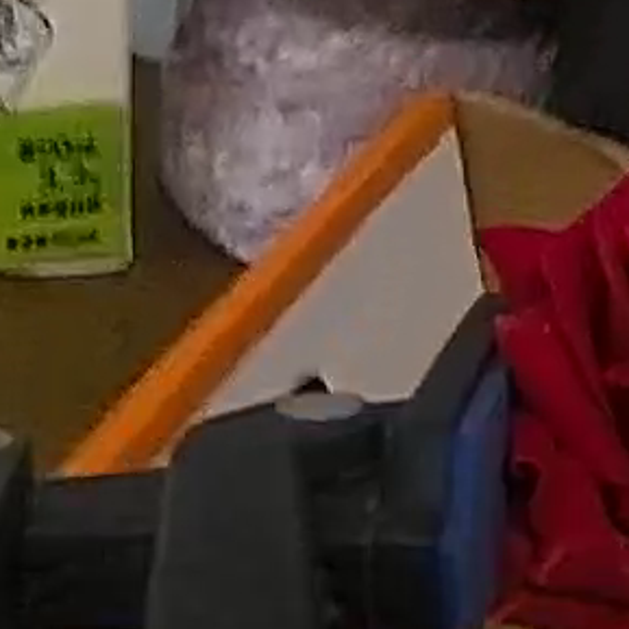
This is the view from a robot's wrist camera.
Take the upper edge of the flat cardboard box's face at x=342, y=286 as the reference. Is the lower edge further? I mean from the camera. yep
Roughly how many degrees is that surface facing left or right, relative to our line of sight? right by 63 degrees
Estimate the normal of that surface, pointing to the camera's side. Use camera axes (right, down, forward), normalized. (0.88, 0.09, -0.47)
